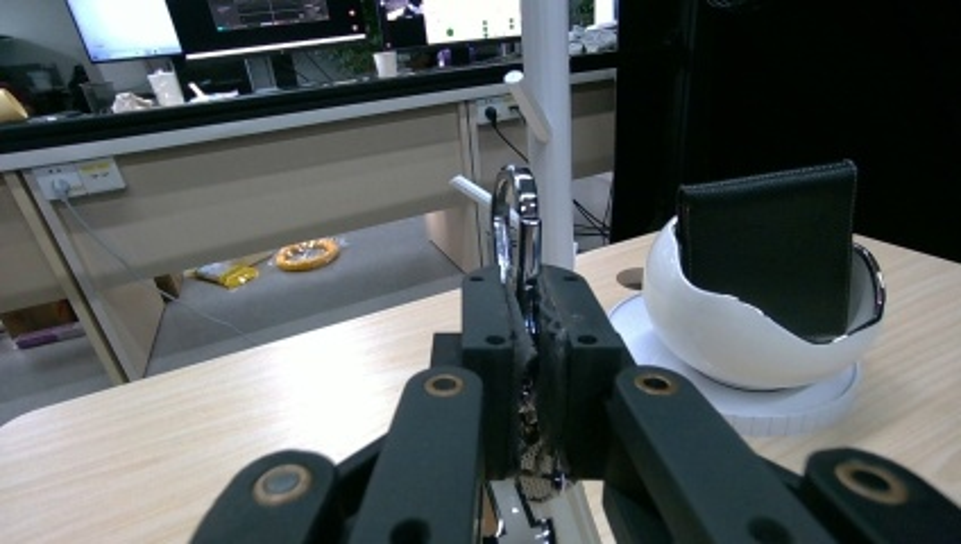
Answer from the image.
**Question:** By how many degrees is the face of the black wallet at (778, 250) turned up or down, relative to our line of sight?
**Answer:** down by 17°

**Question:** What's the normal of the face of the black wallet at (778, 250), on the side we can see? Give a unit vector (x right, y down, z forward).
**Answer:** (-0.05, 0.29, -0.95)

